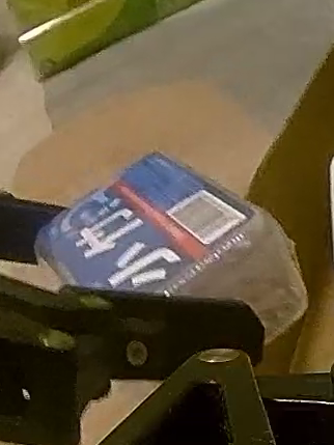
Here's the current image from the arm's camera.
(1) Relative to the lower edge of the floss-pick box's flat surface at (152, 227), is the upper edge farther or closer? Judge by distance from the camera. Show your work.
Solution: Normal (right, down, forward): x=-0.40, y=-0.78, z=-0.48
Result: farther
